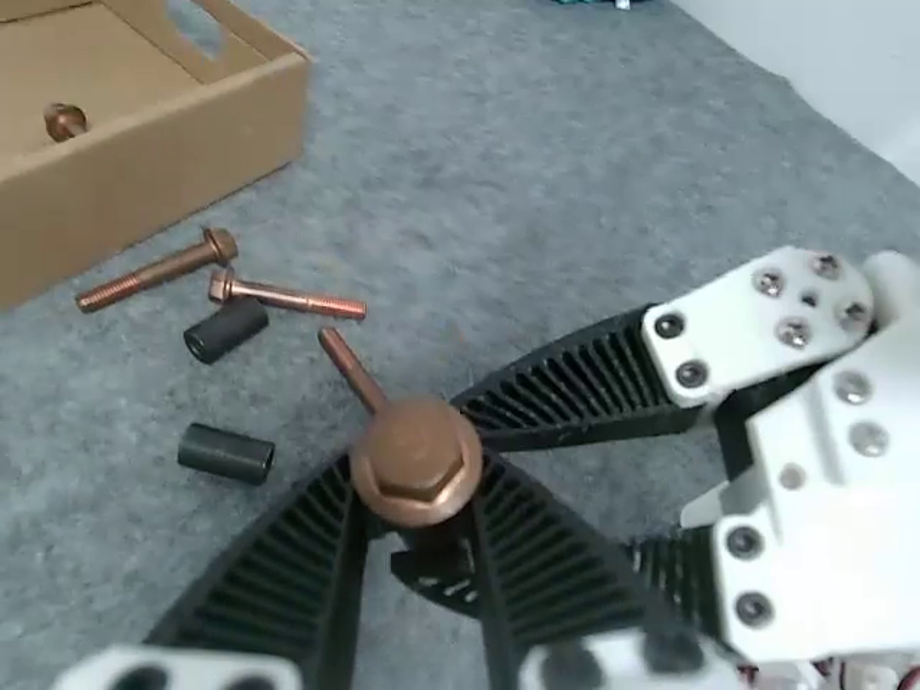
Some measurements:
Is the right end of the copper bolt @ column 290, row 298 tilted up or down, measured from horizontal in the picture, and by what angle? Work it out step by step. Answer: Ends: right column 366, row 313; left column 210, row 282
Result: 11° down
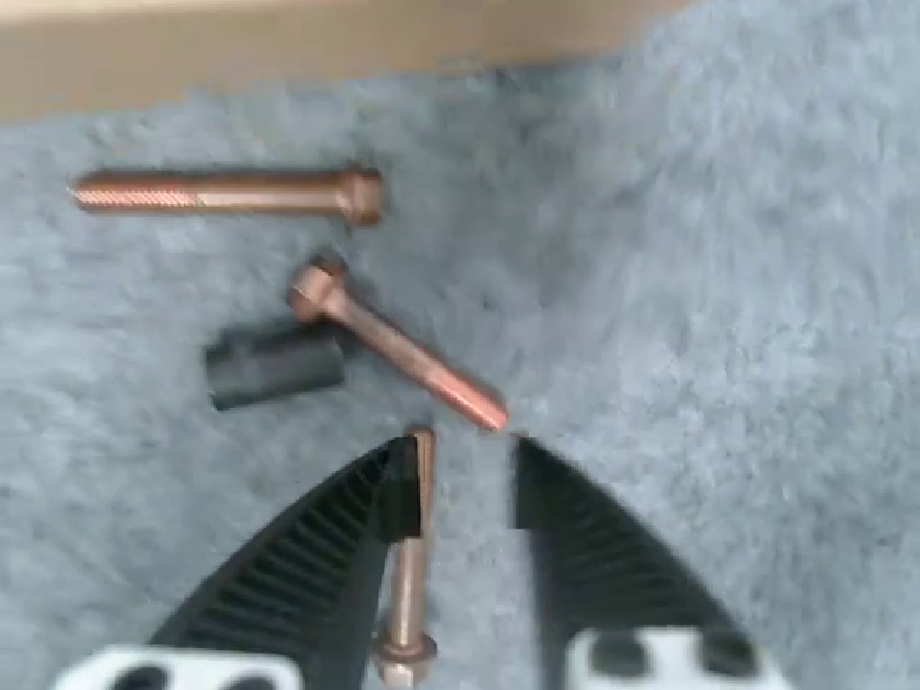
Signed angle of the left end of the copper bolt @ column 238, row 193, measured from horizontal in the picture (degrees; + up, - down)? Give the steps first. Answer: Ends: left column 72, row 195; right column 382, row 191
Result: -1
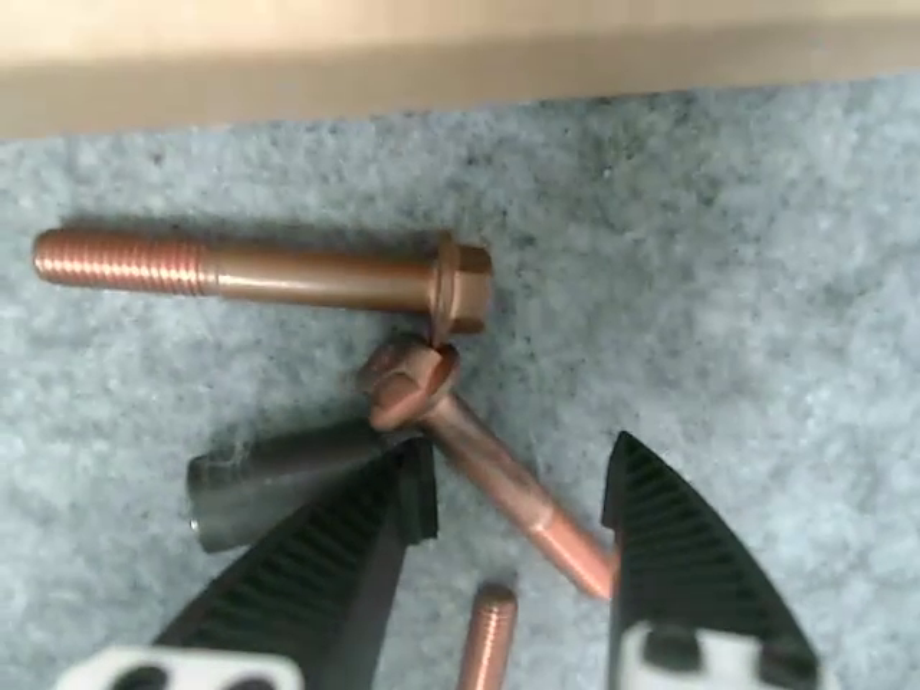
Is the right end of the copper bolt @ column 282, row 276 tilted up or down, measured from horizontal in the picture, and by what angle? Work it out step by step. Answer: Ends: right column 489, row 295; left column 33, row 252
Result: 5° down
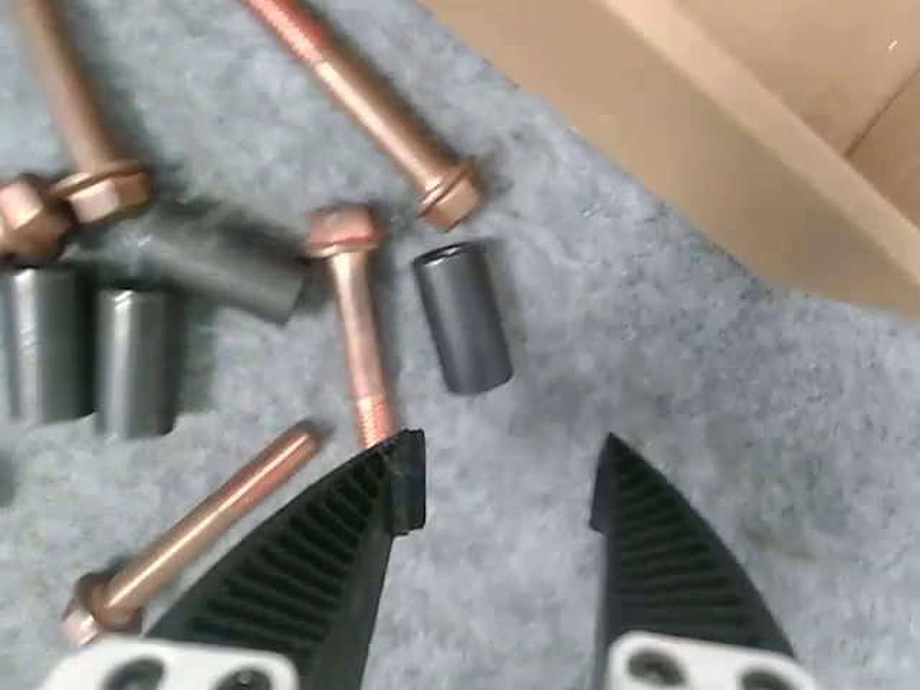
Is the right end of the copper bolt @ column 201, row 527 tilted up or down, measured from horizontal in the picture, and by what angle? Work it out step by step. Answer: Ends: right column 313, row 434; left column 68, row 638
Result: 40° up
